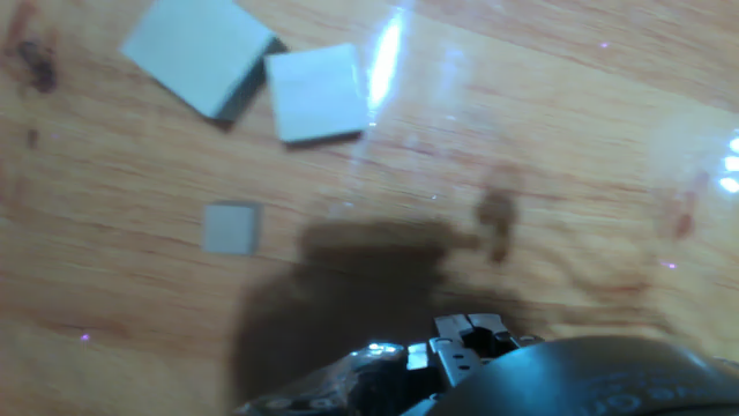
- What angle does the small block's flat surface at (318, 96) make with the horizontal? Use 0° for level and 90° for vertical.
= 0°.
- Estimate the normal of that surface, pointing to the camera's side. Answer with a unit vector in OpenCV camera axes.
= [0.01, 0.13, -0.99]
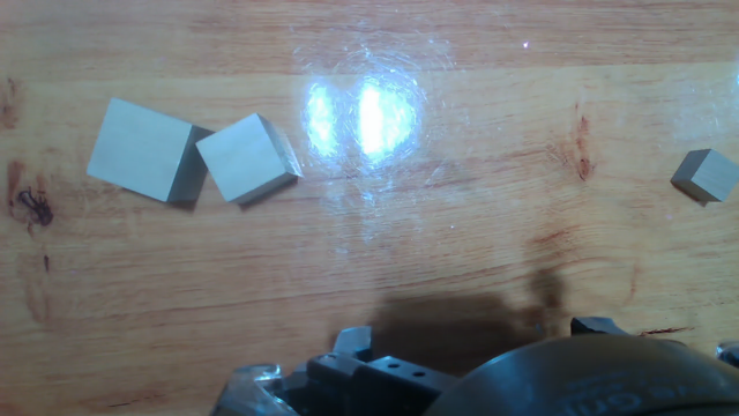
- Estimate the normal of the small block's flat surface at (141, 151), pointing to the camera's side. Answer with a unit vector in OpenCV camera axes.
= [-0.05, 0.04, -1.00]
